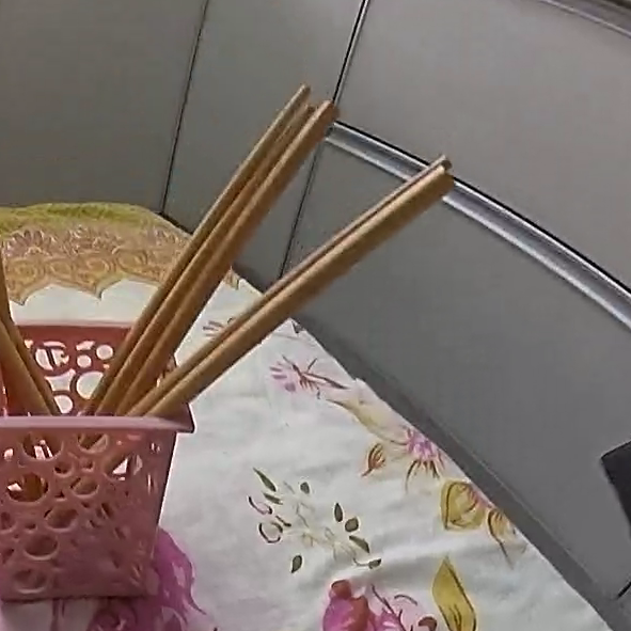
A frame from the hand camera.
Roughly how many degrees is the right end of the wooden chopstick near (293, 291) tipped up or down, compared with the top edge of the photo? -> 39 deg up
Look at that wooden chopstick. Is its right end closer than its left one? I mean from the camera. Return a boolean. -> true
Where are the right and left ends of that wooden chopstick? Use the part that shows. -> (452, 168) and (140, 426)
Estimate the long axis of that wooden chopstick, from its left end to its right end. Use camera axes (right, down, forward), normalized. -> [0.75, -0.62, -0.21]
